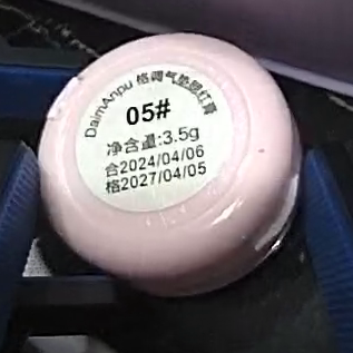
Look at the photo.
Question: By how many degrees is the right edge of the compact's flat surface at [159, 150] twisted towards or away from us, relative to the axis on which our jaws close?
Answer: 16° towards

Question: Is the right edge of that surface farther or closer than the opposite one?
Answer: closer

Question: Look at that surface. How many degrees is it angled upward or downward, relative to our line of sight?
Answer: 23° up

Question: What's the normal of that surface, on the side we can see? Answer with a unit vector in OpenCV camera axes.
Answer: (-0.27, -0.34, -0.90)

